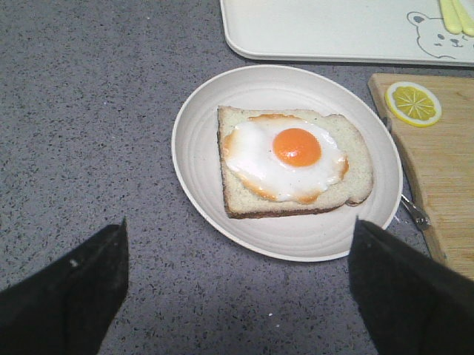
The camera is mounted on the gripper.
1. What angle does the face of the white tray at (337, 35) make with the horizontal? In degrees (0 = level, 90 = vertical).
1 degree.
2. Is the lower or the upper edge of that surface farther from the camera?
The upper edge.
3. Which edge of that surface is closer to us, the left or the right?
The left edge.
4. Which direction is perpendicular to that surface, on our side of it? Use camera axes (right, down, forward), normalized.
[0.16, -0.51, -0.85]
